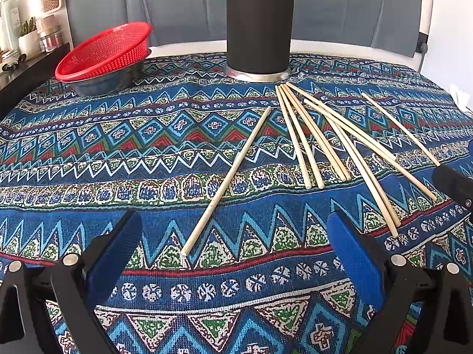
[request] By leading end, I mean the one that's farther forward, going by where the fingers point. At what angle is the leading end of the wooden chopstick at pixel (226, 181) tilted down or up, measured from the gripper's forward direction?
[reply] Up by 24°.
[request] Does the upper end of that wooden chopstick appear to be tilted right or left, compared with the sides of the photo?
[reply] Right.
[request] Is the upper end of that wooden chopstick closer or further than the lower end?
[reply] Further.
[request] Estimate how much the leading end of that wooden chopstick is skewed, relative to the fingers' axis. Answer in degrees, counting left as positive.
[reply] -24
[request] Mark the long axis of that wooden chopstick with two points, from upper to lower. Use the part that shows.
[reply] (269, 106) and (183, 254)
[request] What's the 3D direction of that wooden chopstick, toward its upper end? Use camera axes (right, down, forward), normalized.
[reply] (0.36, -0.67, 0.65)
